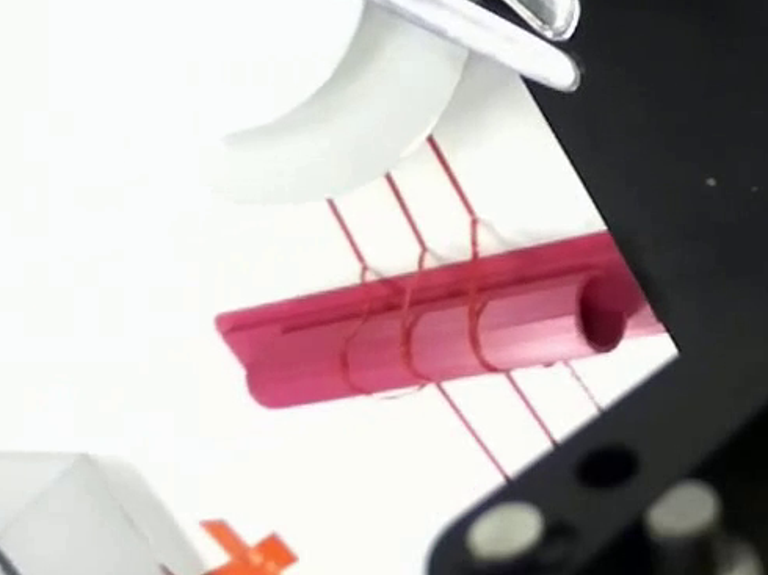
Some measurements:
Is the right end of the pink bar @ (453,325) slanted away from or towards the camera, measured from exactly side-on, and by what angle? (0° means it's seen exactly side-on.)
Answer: towards by 44 degrees
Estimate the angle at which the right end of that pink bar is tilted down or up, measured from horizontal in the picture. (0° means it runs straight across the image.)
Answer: up by 13 degrees
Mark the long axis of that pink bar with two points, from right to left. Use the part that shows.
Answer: (653,279) and (221,379)
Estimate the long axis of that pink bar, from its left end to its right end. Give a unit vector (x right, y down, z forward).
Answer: (0.69, -0.16, -0.71)
